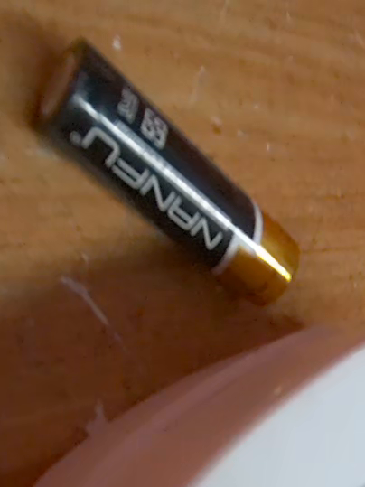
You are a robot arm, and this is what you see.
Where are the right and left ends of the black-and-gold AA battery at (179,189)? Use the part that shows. (287,287) and (53,73)
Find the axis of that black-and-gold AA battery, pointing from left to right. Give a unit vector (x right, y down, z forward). x=0.74, y=0.53, z=0.43
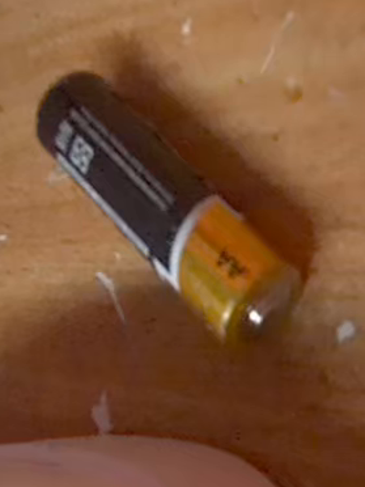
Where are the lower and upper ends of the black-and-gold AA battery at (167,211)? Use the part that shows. (276,324) and (50,89)
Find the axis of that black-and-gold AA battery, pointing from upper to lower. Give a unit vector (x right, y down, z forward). x=0.59, y=0.57, z=-0.57
